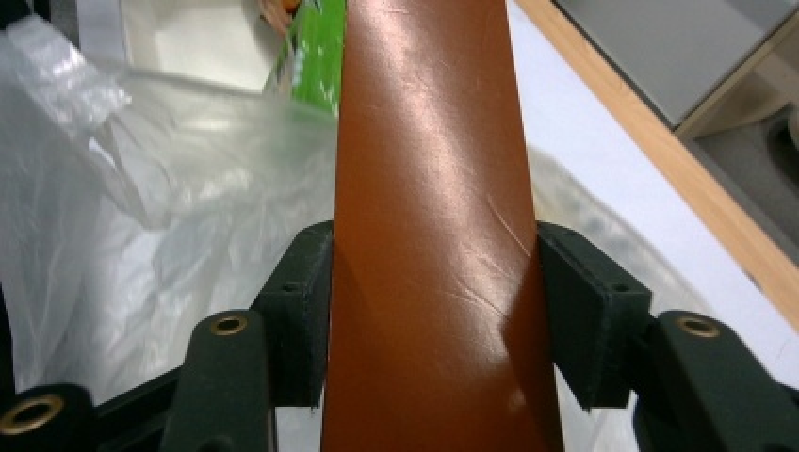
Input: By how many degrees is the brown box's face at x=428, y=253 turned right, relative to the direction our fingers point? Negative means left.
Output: 4
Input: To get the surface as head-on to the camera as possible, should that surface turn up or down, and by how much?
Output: Turn it 15° down
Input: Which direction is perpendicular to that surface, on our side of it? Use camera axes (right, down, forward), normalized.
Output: (0.06, -0.33, -0.94)
